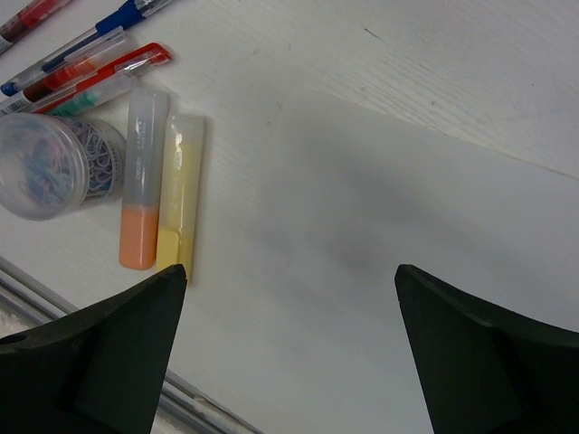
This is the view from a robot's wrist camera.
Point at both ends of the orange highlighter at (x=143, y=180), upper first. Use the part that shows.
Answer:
(x=149, y=89) and (x=137, y=269)
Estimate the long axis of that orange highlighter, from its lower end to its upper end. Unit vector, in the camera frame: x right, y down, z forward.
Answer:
x=0.10, y=-0.99, z=-0.07
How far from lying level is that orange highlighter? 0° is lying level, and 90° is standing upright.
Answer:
9 degrees
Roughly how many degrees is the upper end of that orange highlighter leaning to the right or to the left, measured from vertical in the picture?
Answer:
4 degrees to the right
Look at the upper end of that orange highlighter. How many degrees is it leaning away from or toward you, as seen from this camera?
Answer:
1 degree toward me
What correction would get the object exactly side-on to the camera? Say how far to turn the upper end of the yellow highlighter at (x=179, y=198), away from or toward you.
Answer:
turn it 6 degrees away from me
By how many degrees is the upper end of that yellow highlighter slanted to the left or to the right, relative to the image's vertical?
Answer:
6 degrees to the right
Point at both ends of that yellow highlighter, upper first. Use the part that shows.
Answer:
(x=187, y=113) and (x=170, y=282)
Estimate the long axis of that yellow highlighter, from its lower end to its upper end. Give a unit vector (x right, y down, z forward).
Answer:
x=0.14, y=-0.98, z=-0.11
